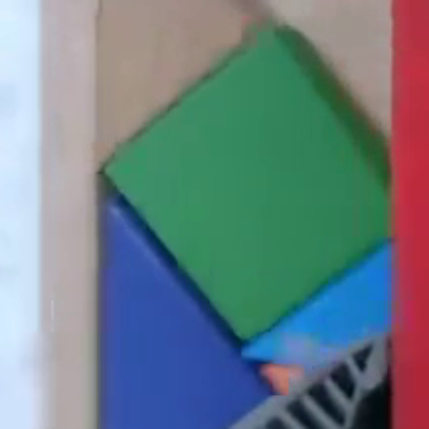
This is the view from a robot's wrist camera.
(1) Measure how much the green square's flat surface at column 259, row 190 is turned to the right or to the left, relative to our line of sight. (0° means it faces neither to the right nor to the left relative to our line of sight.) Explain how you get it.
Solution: Normal (right, down, forward): x=-0.37, y=0.29, z=-0.88
Result: To the left by 20°
